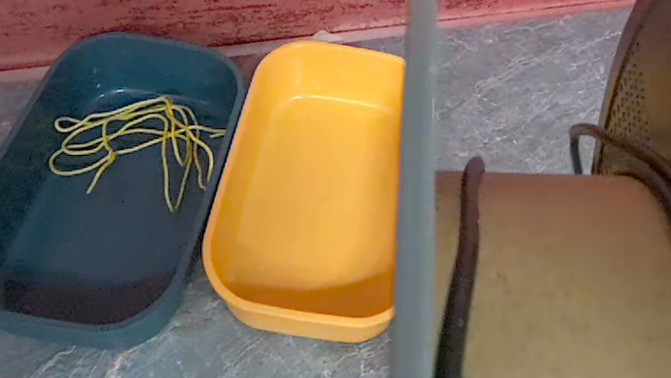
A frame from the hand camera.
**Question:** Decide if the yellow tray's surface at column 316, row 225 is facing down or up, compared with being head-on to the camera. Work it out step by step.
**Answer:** Normal (right, down, forward): x=0.07, y=-0.51, z=-0.86
Result: up

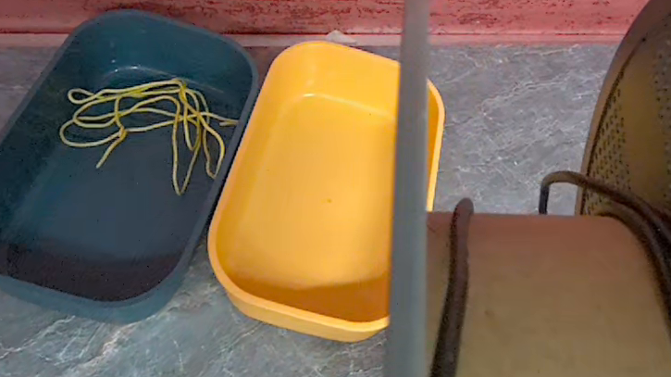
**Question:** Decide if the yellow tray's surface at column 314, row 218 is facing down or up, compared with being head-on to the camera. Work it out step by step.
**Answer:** Normal (right, down, forward): x=0.14, y=-0.48, z=-0.87
Result: up

